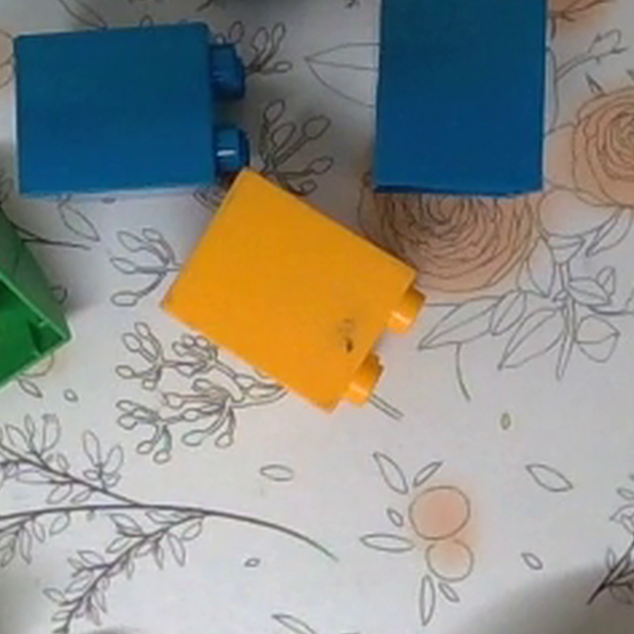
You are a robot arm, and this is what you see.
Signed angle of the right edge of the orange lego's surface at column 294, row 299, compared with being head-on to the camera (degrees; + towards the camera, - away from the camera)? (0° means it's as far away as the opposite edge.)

2

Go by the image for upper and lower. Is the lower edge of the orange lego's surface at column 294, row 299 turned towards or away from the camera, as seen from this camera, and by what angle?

3° away from the camera

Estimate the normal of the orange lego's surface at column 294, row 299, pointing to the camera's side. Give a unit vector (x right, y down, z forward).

[-0.02, 0.07, -1.00]

